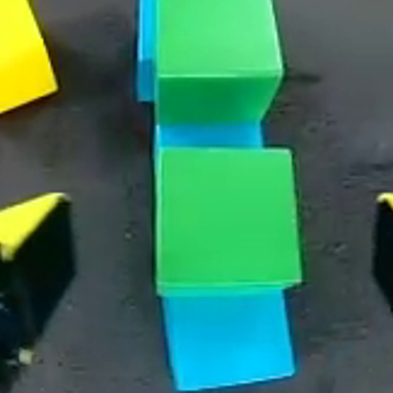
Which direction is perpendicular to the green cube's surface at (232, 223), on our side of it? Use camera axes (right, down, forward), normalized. x=0.08, y=-0.15, z=-0.99
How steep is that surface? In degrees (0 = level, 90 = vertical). 6 degrees
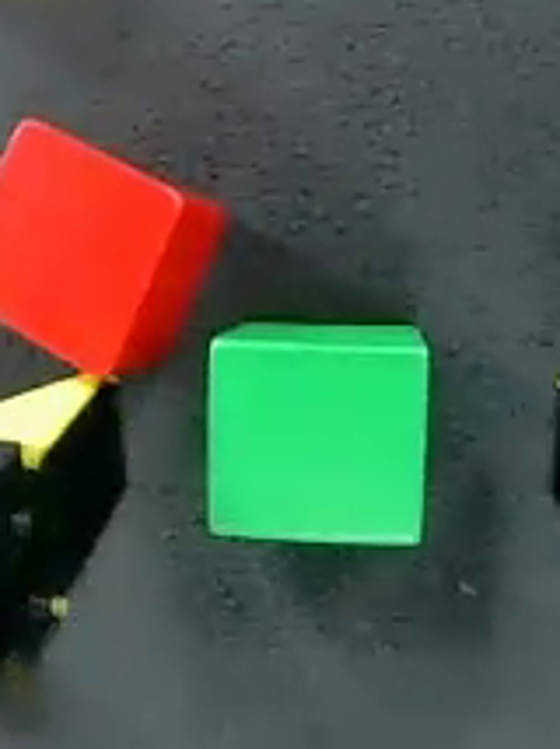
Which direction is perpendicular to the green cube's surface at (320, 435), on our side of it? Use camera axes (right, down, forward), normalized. x=-0.12, y=0.15, z=-0.98
